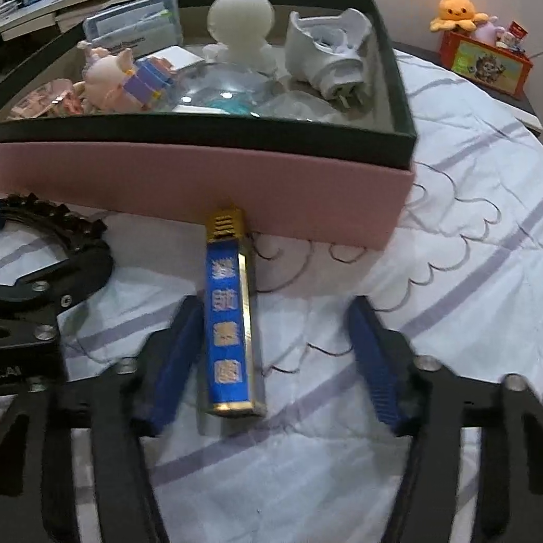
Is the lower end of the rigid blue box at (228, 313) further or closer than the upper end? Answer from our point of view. Closer.
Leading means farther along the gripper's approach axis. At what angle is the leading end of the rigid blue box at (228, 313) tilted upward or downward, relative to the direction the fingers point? 37° up.
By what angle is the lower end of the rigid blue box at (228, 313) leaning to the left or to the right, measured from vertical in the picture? 2° right.
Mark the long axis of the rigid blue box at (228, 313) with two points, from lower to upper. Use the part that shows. (233, 417) and (226, 209)
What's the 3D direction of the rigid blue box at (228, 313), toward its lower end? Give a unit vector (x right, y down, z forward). (0.09, 0.87, -0.49)
